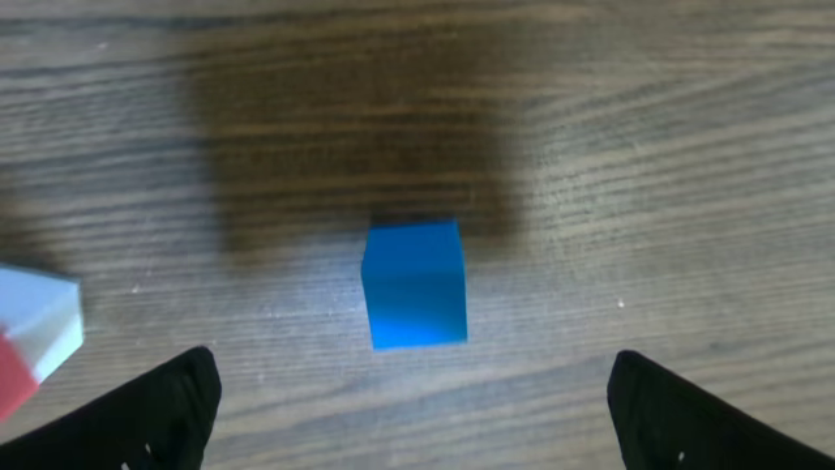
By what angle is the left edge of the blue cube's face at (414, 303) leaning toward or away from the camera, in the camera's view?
0°

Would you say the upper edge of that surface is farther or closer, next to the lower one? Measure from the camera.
Closer

